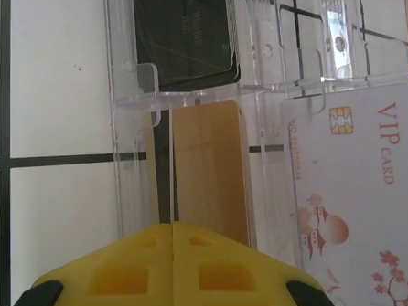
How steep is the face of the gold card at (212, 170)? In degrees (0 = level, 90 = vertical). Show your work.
Normal (right, down, forward): [-0.63, 0.04, -0.77]
Up: [0.65, -0.02, -0.76]
Result: 80°
